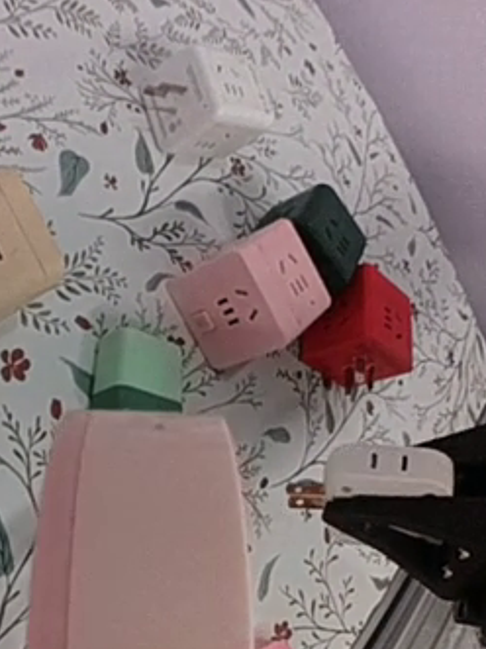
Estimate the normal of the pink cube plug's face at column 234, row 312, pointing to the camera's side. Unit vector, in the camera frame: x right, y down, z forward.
[-0.48, 0.41, -0.77]
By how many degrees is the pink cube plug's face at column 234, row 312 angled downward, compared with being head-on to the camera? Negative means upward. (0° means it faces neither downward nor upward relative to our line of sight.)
27
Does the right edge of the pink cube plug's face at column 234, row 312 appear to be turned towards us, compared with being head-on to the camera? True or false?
true
